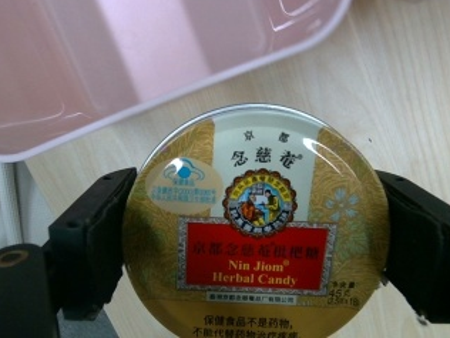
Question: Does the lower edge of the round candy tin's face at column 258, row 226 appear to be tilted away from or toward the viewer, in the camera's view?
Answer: Away.

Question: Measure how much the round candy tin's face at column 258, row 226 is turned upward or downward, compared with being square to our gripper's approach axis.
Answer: 7 degrees up.

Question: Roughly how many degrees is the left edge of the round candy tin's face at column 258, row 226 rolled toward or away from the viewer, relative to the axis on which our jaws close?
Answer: 1 degree away.

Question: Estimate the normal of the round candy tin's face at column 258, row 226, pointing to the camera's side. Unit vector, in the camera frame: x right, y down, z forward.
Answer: (0.00, 0.21, -0.98)

